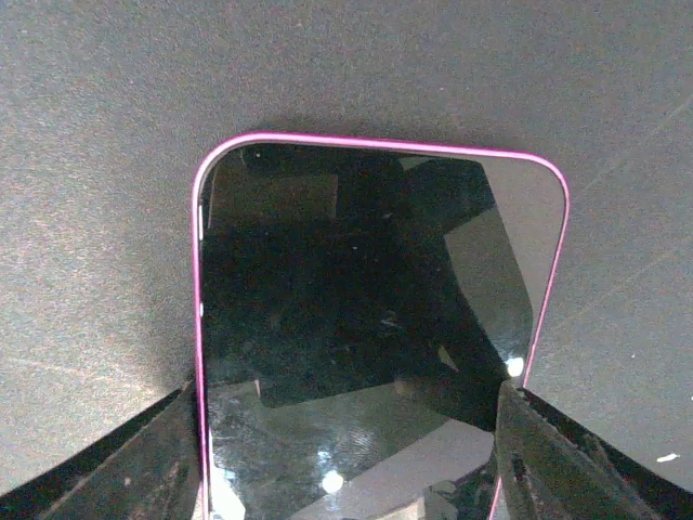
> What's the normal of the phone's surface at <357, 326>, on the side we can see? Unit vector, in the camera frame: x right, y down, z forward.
x=0.16, y=0.30, z=-0.94
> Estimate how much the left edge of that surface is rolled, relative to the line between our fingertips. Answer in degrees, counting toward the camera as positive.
10
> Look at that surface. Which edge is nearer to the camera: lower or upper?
upper
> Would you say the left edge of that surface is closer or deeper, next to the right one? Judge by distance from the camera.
closer
